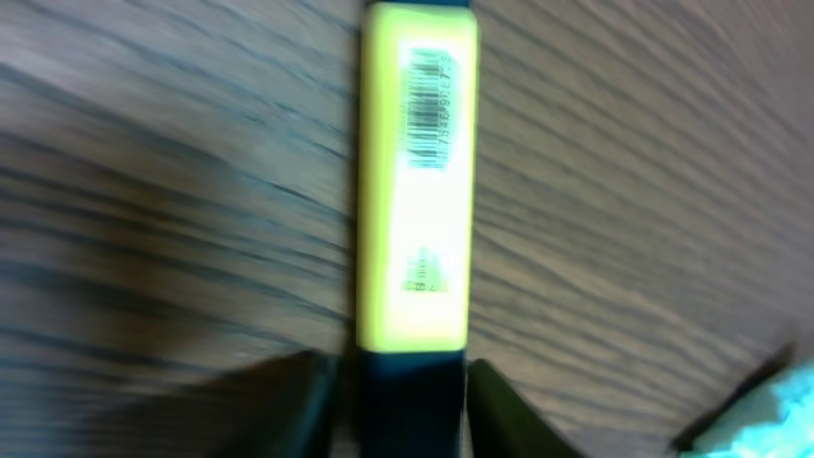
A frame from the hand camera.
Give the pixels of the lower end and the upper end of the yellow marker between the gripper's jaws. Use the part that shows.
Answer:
410,457 and 416,2
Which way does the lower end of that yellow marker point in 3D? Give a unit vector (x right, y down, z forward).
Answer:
(-0.01, 1.00, 0.07)
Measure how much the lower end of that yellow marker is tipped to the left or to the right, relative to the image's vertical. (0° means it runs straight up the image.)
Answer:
Left by 1 deg
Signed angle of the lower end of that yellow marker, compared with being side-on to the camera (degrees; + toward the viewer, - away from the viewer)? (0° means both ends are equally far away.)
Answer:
-6
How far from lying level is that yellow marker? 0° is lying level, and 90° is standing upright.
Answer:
0 deg
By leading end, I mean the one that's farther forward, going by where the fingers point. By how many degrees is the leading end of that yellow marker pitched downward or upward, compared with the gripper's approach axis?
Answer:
Up by 70 deg
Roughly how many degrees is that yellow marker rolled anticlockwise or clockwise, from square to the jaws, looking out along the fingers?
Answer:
0 deg
